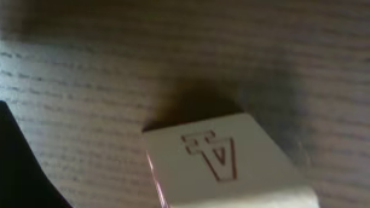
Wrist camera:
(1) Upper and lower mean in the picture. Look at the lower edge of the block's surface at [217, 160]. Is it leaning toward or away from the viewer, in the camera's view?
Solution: Toward
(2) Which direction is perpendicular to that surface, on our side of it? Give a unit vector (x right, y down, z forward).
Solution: (-0.15, -0.80, -0.59)
